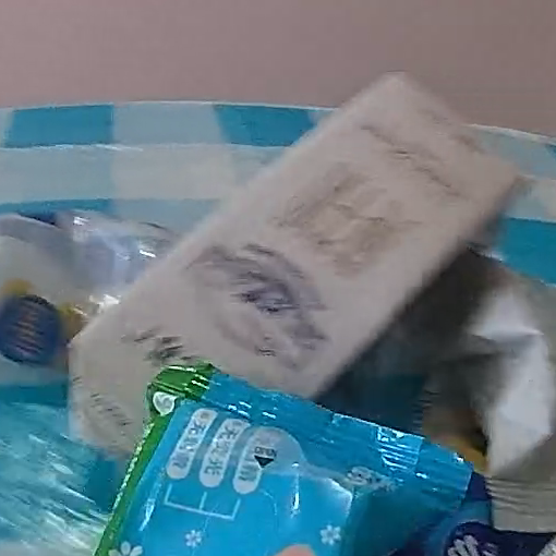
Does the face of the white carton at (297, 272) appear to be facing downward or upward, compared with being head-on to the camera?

Up.

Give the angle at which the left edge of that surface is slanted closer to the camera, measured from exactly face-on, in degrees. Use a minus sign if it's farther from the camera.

3

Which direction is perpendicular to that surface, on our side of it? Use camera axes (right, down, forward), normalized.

[0.02, -0.54, -0.84]

